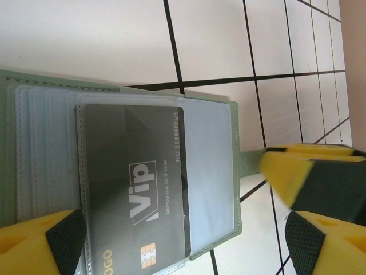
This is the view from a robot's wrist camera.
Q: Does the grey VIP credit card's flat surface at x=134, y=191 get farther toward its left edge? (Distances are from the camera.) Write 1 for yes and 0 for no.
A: 0
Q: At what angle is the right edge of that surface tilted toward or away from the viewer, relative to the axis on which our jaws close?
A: 44° away
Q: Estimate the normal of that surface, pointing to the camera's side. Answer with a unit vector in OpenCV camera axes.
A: x=0.69, y=-0.04, z=-0.72
